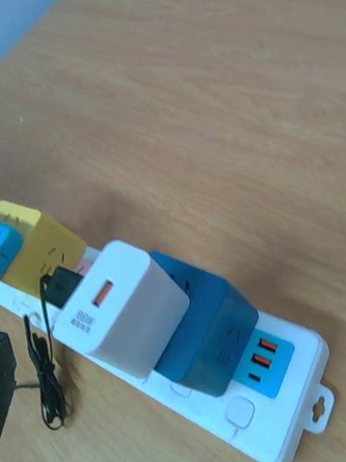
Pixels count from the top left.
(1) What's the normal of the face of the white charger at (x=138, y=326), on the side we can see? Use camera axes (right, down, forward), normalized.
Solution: x=0.74, y=0.27, z=-0.62
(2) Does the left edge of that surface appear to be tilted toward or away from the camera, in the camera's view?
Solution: toward
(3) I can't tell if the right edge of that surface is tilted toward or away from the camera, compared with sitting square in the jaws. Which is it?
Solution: away
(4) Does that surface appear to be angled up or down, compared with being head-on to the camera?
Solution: down
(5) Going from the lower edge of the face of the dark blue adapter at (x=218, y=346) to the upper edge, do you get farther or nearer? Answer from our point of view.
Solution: nearer
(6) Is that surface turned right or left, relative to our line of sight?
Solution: right
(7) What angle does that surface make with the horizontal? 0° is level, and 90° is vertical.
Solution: 89°
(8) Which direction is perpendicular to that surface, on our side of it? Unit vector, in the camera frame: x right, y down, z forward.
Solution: x=0.77, y=0.23, z=-0.60
